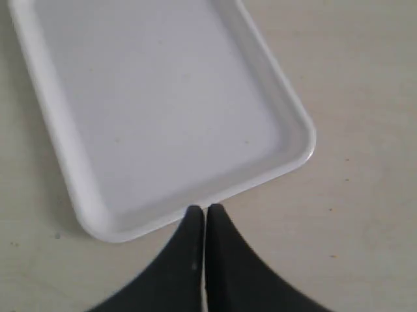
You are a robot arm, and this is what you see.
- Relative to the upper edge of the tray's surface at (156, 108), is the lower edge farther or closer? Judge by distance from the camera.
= closer
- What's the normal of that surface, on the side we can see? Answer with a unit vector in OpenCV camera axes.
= x=0.04, y=-0.28, z=-0.96
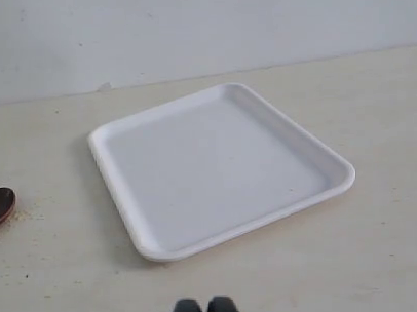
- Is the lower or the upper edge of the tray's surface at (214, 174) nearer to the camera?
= the lower edge
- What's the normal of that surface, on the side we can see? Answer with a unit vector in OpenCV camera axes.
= x=-0.17, y=-0.84, z=-0.52
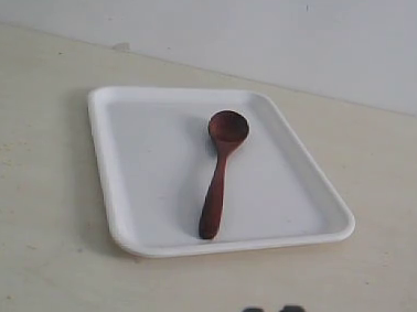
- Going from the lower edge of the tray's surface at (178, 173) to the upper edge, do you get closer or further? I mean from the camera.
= further
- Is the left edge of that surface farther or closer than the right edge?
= closer
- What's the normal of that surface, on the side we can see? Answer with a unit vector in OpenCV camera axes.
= x=0.12, y=-0.85, z=-0.52
